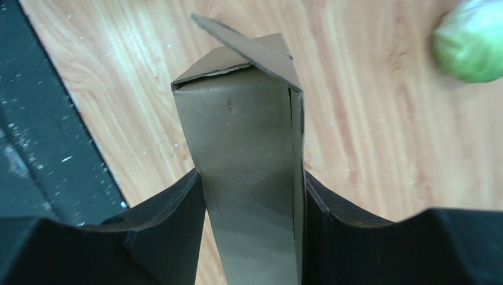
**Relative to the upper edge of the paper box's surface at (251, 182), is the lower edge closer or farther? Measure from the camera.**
Farther.

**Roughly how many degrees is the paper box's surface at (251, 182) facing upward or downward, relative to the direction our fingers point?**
24° up.

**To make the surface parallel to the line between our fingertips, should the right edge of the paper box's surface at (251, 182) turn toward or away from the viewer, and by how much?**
Turn it 7° away from the viewer.

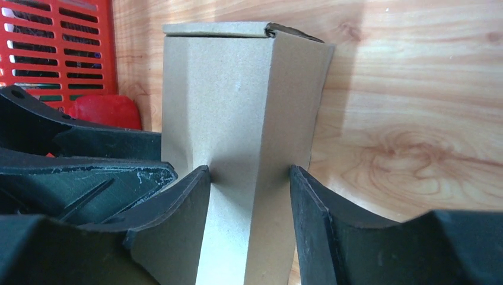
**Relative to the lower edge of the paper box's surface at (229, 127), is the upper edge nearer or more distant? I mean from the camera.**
Nearer.

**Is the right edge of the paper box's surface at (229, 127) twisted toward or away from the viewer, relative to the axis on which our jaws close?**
Toward.

